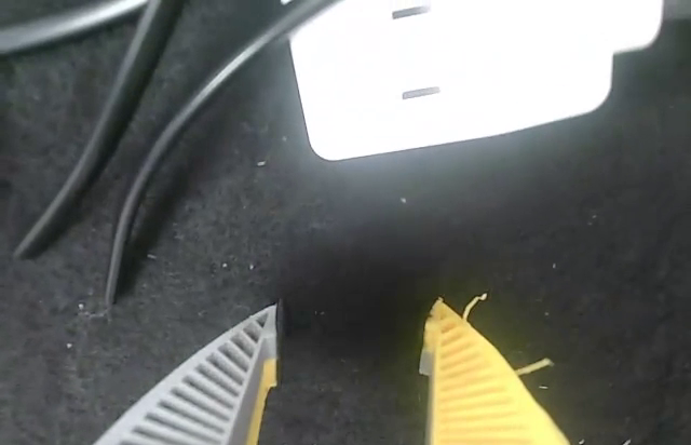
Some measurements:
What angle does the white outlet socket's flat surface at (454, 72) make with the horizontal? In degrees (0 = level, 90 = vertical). 4°
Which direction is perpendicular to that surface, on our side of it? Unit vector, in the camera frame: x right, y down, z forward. [-0.02, 0.36, -0.93]
